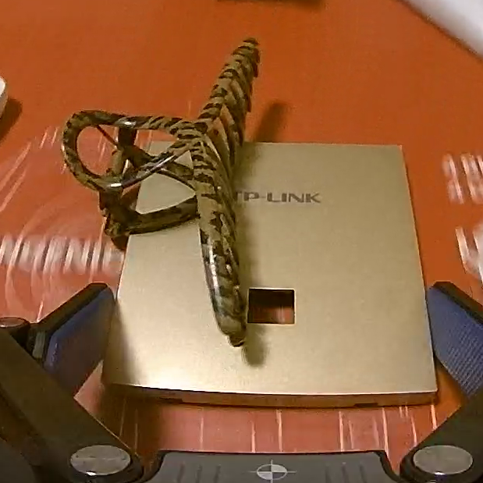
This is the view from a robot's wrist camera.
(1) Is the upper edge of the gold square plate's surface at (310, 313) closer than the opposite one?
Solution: No
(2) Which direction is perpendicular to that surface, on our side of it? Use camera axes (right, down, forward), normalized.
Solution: [-0.06, -0.53, -0.85]
